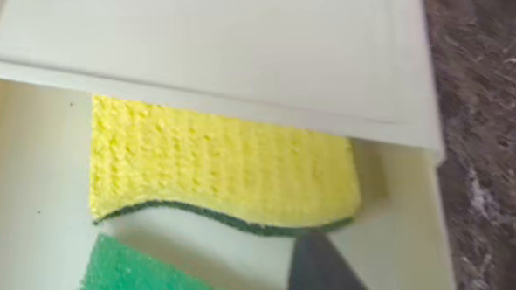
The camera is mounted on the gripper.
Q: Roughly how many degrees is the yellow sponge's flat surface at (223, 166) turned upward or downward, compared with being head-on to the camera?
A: 17° upward
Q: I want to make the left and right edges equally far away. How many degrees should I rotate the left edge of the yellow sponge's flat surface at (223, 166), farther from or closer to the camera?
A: Turn it 3° farther from the camera
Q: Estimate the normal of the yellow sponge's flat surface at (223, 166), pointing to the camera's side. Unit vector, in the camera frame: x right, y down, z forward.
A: [0.10, -0.33, -0.94]
